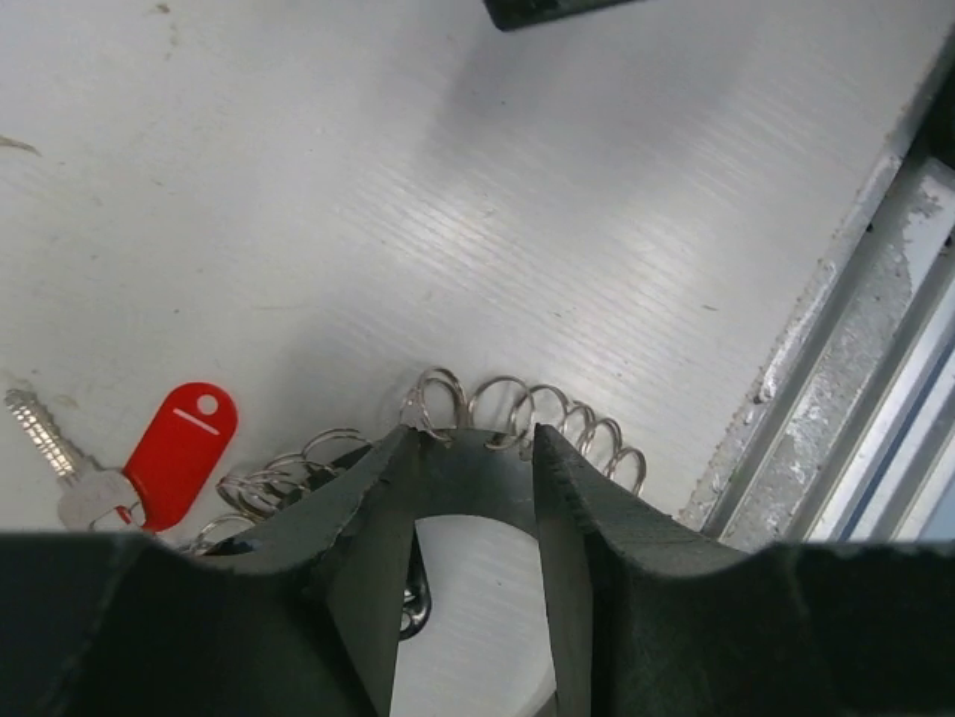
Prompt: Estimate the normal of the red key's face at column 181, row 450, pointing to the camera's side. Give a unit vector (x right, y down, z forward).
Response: (0.14, 0.08, -0.99)

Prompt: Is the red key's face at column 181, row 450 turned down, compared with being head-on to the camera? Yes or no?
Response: Yes.

